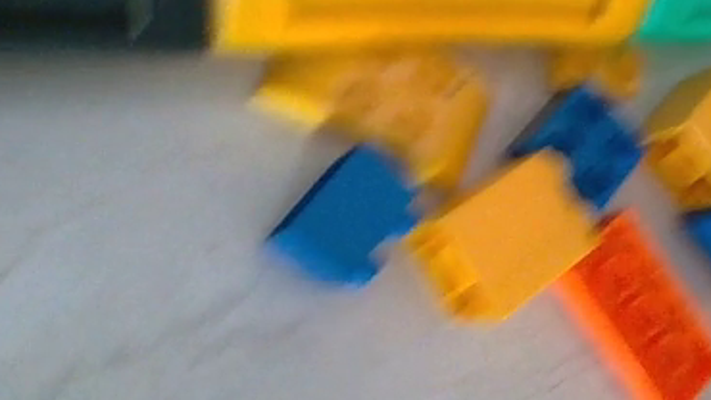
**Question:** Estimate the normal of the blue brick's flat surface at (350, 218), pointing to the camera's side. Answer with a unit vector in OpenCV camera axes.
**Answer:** [0.24, -0.11, -0.97]

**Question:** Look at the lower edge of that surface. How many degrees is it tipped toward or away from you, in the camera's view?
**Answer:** toward me by 5°

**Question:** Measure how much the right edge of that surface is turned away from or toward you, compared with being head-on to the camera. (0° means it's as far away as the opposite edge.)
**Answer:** away from me by 13°

